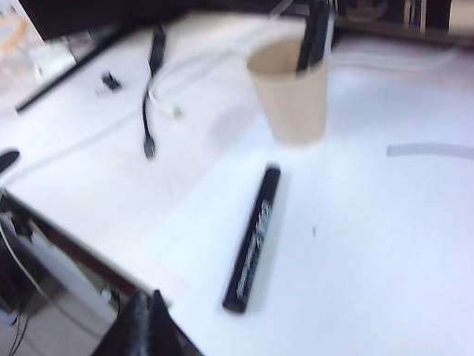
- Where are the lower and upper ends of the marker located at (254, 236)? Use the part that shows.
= (232, 311) and (274, 166)
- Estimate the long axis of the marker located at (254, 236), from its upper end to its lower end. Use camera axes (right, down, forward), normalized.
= x=-0.27, y=0.73, z=-0.62
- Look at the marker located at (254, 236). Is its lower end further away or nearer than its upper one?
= Nearer
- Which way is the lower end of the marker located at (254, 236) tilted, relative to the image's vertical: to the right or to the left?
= Left
